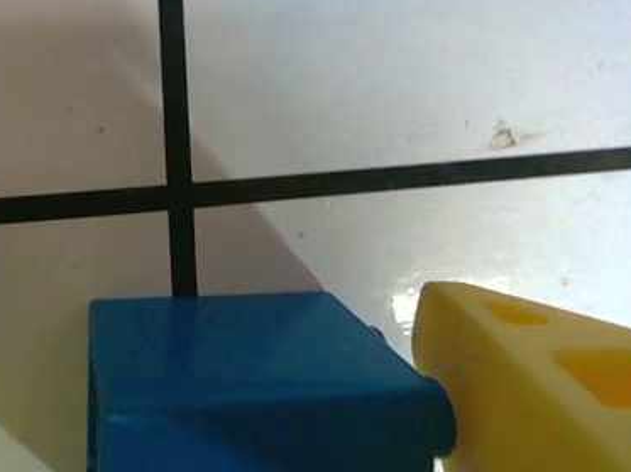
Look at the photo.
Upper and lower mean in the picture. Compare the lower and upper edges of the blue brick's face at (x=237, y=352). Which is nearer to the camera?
Lower

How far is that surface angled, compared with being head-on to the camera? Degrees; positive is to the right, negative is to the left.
2

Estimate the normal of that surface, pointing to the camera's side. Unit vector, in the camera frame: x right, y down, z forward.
[0.02, -0.98, -0.20]

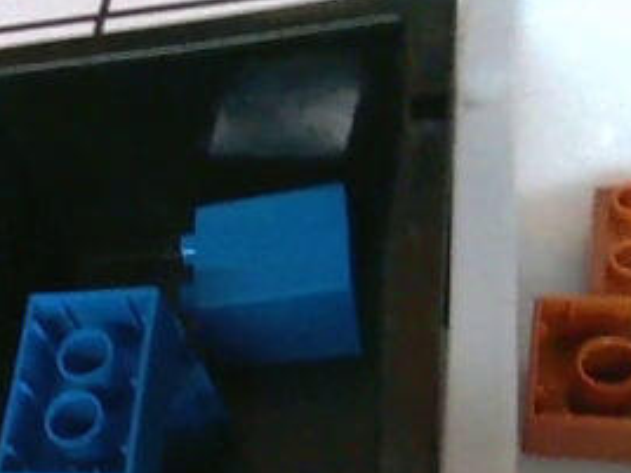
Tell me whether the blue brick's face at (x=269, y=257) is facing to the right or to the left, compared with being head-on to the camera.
Left

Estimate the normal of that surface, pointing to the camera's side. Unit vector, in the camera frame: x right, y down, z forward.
[-0.14, -0.58, -0.80]

